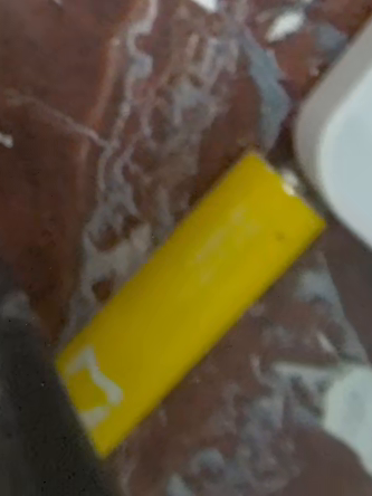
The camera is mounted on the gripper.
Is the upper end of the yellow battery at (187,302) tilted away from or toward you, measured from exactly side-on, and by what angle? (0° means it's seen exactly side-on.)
10 degrees toward
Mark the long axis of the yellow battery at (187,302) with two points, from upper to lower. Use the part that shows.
(294,184) and (78,424)
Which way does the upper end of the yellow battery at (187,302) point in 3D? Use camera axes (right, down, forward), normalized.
(0.70, -0.70, -0.13)
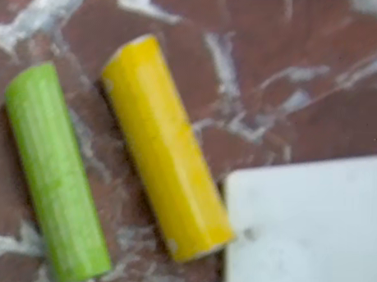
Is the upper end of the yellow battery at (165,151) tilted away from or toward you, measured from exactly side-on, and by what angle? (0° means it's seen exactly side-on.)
11 degrees away
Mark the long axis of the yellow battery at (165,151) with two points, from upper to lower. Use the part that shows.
(127,43) and (202,255)
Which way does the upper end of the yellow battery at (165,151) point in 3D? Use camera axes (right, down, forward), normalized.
(-0.40, -0.90, 0.18)
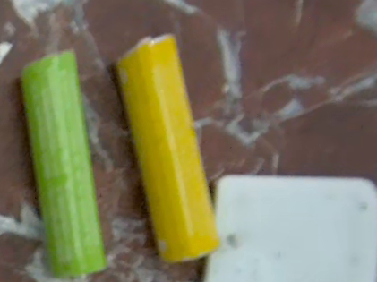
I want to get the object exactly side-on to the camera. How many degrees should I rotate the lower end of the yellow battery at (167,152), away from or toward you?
0 degrees
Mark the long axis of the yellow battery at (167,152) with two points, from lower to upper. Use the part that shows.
(192,260) and (140,41)
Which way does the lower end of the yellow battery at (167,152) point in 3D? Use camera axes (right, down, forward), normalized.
(0.28, 0.96, 0.00)
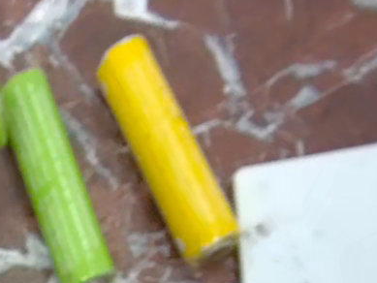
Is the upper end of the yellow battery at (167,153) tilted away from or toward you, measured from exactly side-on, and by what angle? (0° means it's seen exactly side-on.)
22 degrees away
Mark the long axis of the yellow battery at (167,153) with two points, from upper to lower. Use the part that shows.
(114,45) and (218,255)
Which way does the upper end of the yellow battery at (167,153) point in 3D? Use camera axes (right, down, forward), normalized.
(-0.49, -0.79, 0.37)
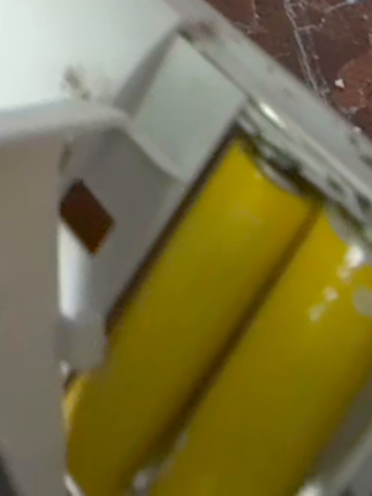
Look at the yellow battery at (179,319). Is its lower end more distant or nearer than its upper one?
More distant
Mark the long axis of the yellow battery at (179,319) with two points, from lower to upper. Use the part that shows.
(74,482) and (275,168)
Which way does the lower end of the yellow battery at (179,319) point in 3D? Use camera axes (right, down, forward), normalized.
(-0.57, 0.75, 0.32)
